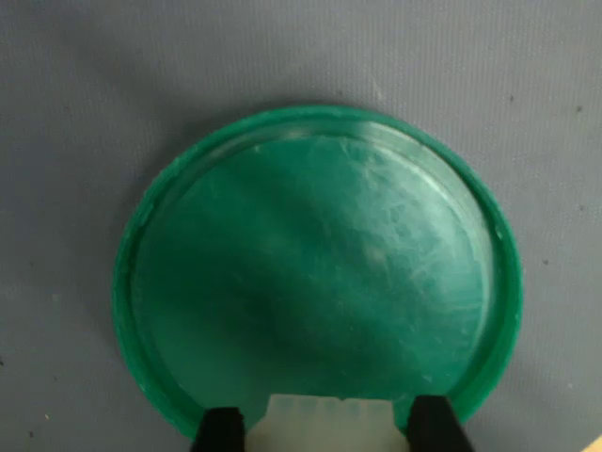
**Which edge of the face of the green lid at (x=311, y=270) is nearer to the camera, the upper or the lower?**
Upper.

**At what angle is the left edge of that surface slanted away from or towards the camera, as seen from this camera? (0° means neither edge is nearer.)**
1 degree towards.

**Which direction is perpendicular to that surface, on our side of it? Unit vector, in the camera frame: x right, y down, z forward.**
(0.00, 0.30, -0.96)

